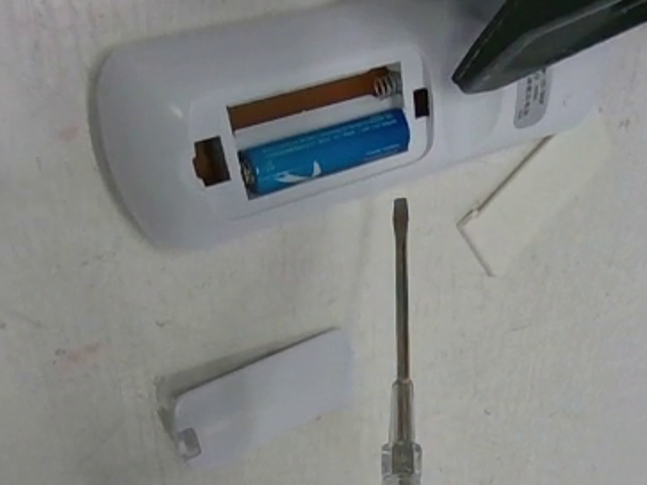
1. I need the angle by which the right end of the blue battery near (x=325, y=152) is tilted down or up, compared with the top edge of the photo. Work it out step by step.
Ends: right (x=409, y=128); left (x=241, y=177)
Result: 16 degrees up
